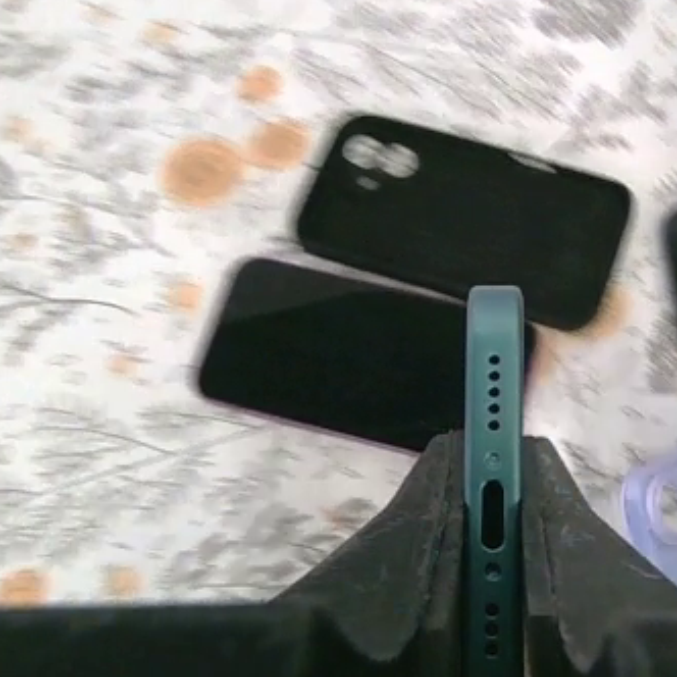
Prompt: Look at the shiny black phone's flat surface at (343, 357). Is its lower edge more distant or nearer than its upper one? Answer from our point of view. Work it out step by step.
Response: Normal (right, down, forward): (-0.23, -0.33, -0.91)
Result: nearer

